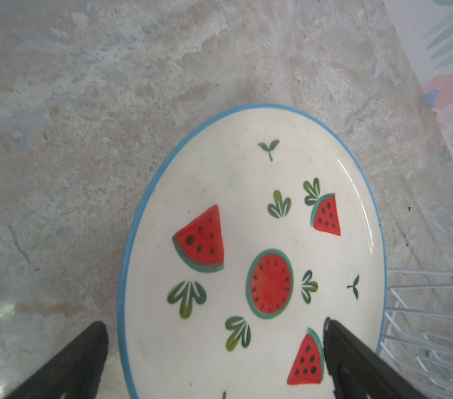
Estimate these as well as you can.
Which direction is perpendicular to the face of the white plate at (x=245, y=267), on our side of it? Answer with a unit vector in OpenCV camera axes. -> x=0.51, y=-0.08, z=-0.85
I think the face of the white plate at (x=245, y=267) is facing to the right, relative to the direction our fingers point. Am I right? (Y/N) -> Y
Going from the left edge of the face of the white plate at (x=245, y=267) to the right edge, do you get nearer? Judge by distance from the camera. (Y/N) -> N
